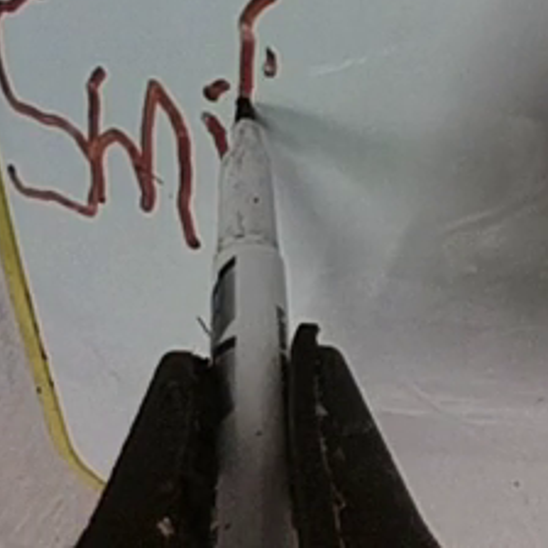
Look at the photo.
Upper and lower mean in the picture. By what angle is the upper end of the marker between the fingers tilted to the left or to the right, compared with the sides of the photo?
To the left by 1°.

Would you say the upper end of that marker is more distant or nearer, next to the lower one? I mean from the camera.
More distant.

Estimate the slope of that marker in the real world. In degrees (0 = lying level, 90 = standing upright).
33°.

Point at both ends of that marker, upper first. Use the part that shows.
[243, 98] and [254, 547]

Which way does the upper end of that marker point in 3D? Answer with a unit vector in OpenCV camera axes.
(-0.04, -0.60, 0.80)

